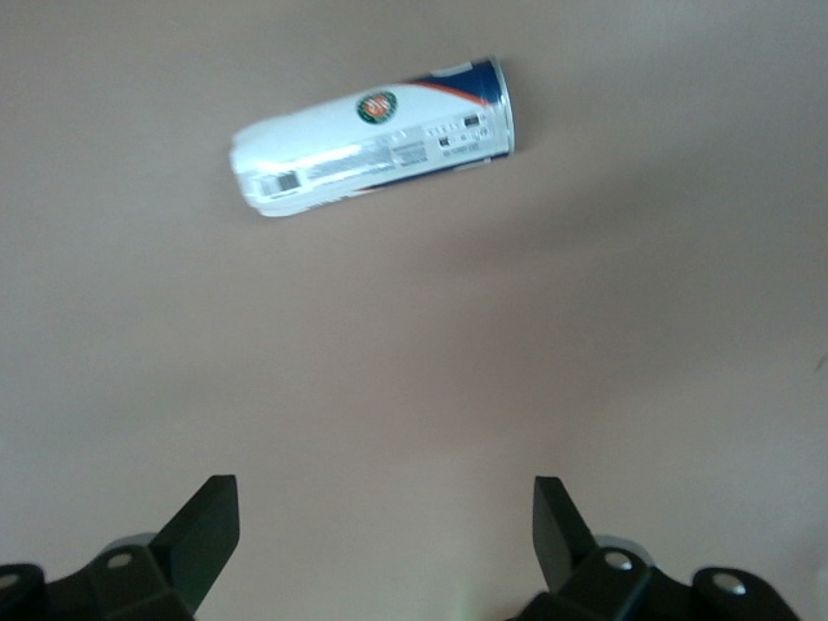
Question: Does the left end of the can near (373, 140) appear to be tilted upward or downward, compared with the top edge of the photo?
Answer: Down.

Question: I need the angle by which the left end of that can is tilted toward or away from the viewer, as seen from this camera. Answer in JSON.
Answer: {"direction": "away", "degrees": 6}

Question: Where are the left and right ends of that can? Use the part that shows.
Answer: (236, 183) and (510, 97)

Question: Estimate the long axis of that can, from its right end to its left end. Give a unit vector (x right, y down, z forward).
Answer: (-0.96, 0.26, 0.11)

